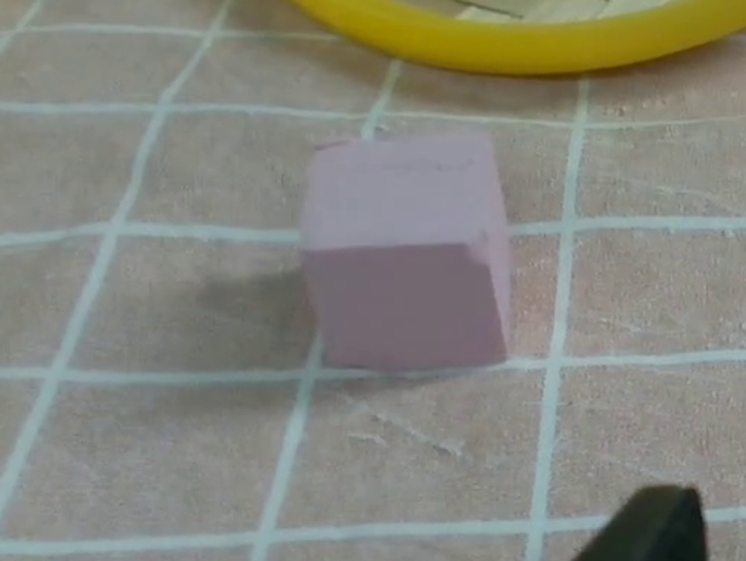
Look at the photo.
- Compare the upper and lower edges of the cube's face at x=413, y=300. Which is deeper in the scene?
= Lower.
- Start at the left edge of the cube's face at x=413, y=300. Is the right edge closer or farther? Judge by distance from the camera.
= Closer.
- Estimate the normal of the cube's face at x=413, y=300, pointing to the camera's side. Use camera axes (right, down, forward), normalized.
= [-0.13, 0.68, -0.72]
